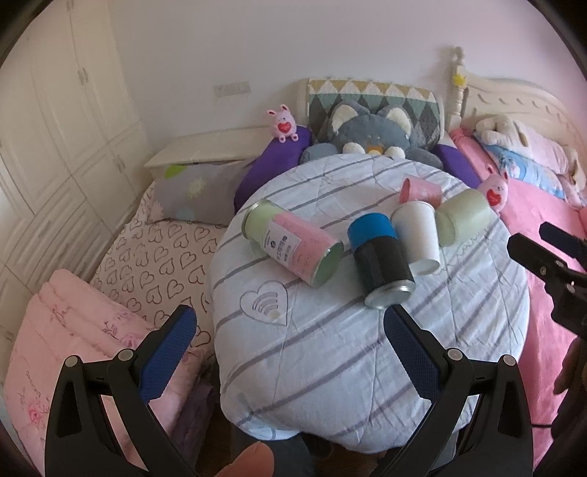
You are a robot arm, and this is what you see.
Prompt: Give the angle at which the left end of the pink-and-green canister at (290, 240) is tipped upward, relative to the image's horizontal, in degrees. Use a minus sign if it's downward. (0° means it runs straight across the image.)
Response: 37

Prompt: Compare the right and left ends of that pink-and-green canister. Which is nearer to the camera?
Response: right

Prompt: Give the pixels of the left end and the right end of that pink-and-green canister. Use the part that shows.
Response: (246, 208) and (334, 273)

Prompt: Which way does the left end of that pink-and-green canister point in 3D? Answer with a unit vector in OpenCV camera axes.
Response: [-0.71, -0.52, 0.47]

